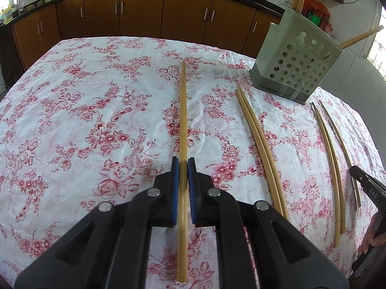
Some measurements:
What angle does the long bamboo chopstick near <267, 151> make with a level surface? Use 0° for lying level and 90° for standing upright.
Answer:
1 degree
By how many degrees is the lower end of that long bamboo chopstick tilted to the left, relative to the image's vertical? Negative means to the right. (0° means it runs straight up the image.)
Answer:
-20
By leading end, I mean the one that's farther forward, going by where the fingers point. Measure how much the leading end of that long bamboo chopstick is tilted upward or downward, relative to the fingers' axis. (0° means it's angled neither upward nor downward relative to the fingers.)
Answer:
37 degrees upward
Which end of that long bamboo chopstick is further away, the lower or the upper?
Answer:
The upper end
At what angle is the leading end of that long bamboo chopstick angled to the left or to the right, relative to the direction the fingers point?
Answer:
6 degrees to the left
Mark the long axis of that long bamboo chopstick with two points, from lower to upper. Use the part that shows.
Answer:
<287, 220> and <237, 84>
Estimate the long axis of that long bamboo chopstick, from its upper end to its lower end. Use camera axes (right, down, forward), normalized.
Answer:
x=0.12, y=0.86, z=-0.50
